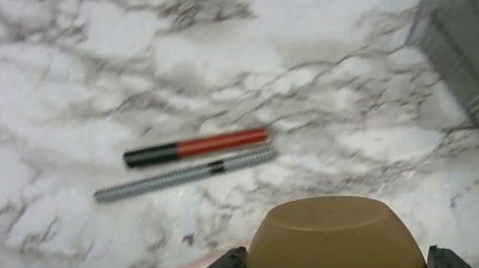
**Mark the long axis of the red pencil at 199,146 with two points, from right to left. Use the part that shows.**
267,133 and 124,161

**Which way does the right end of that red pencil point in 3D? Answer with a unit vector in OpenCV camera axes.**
x=0.96, y=-0.20, z=-0.18

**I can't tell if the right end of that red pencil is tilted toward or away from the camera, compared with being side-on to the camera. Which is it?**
Toward the camera.

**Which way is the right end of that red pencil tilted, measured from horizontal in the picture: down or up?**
Up.

